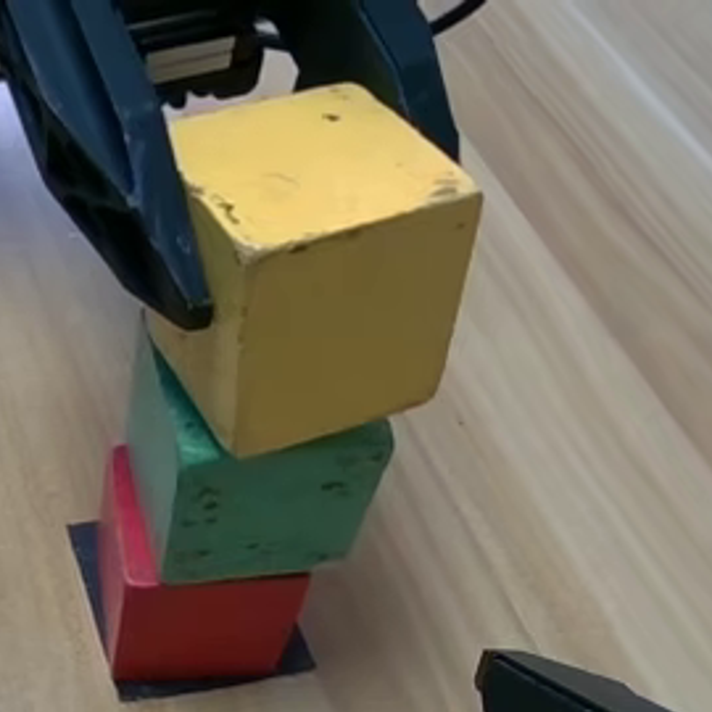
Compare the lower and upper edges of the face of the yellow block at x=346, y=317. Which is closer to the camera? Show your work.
Normal (right, down, forward): (0.47, 0.45, -0.76)
Result: Upper
